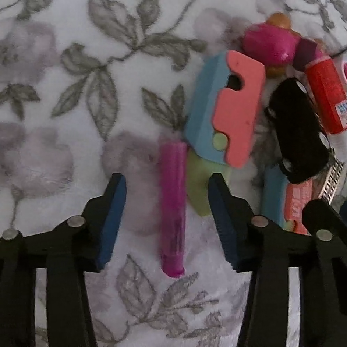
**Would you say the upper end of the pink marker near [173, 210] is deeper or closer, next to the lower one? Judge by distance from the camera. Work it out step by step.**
Ends: upper [173, 141]; lower [172, 278]
Axis, lower to upper (right, down, forward): [0.00, -0.99, -0.12]
Result: Closer

